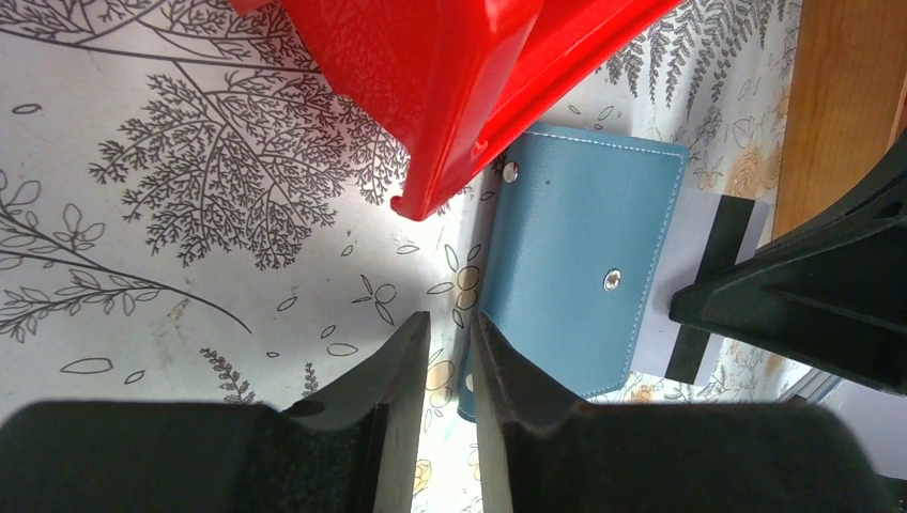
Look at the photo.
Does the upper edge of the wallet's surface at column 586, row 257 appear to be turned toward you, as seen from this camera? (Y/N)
Y
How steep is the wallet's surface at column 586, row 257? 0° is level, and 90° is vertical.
6°
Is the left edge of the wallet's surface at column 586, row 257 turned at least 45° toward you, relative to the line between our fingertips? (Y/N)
N
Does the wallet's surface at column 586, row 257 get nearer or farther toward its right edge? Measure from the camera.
farther
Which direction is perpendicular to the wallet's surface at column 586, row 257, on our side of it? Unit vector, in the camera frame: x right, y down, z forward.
x=0.48, y=0.32, z=-0.82
